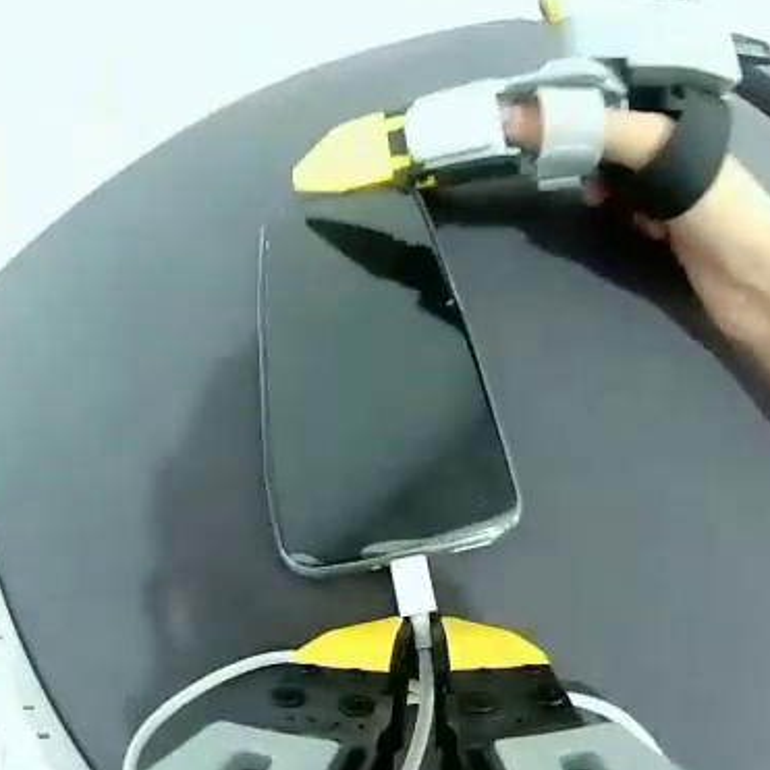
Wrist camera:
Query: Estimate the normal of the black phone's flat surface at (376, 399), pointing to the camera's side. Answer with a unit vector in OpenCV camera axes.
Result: (-0.12, -0.49, -0.86)
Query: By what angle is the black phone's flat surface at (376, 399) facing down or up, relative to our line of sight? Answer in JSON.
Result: {"direction": "up", "degrees": 28}
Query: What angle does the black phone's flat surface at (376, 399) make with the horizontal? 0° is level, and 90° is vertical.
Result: 1 degree
